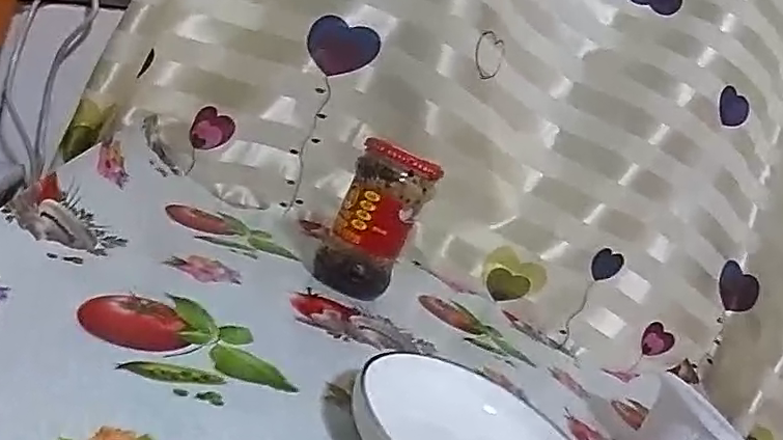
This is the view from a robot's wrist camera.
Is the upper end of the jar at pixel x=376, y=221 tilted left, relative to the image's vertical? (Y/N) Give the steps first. Ends: upper x=409, y=151; lower x=343, y=293
Result: N
